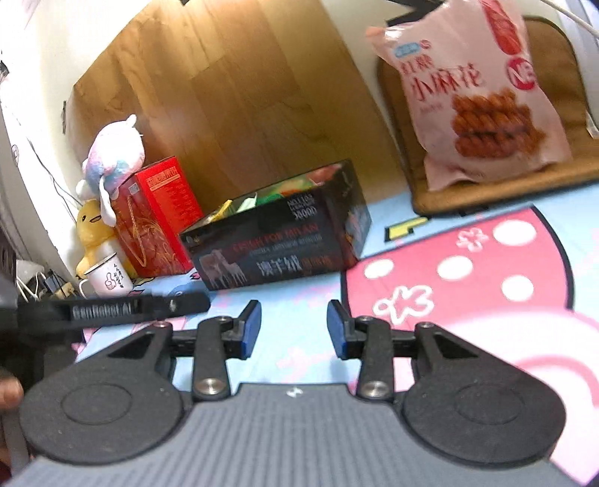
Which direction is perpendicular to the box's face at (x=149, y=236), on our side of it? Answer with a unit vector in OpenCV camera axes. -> x=-0.36, y=0.49, z=-0.80
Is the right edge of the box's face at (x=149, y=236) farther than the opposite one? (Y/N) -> N
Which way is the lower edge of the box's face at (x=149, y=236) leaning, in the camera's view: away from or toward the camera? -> away
